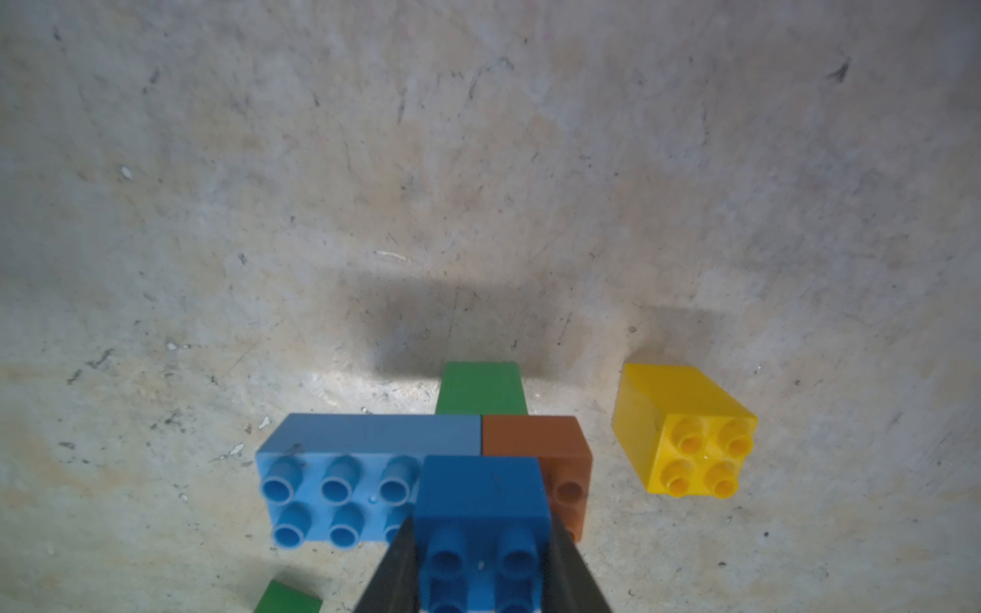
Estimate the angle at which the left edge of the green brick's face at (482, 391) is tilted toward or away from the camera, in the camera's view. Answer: toward by 2°
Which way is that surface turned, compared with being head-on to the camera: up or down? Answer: up
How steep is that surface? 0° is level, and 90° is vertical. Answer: 83°
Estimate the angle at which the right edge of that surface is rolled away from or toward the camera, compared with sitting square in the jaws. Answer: away by 1°
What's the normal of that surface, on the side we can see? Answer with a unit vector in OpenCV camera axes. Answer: (0.03, -0.91, -0.41)
